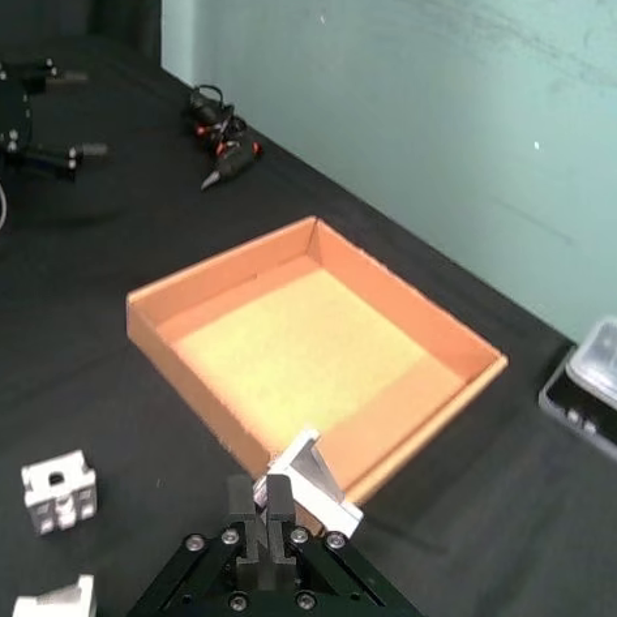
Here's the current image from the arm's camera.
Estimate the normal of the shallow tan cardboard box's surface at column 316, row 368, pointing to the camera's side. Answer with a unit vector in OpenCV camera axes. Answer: x=0.26, y=-0.70, z=-0.67
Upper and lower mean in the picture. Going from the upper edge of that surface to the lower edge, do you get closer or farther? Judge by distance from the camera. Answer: Closer.
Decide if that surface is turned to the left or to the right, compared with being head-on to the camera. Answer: Right.
